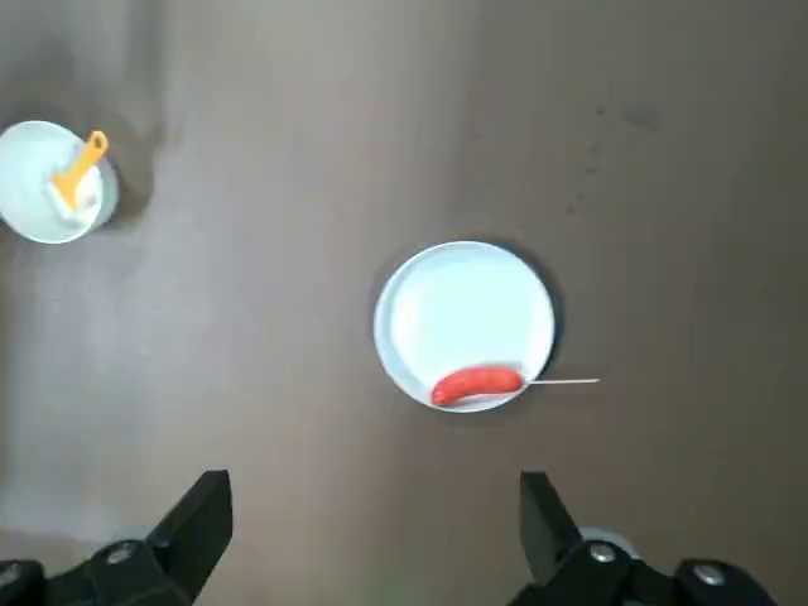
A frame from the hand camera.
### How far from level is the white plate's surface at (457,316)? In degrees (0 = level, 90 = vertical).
1°

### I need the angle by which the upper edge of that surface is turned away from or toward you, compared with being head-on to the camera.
14° toward me

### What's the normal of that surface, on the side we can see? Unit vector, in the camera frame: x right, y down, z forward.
[-0.08, 0.21, -0.97]

